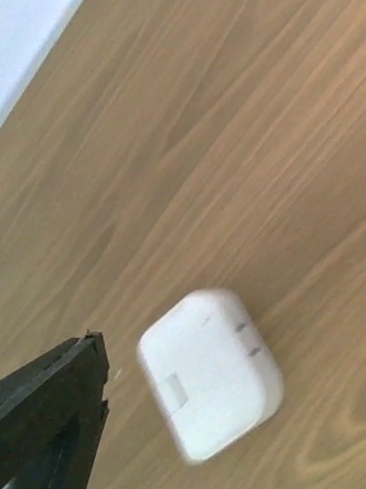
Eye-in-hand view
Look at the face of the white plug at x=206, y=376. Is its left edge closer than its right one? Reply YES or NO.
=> NO
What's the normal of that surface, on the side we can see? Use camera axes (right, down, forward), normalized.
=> [-0.57, -0.10, -0.81]
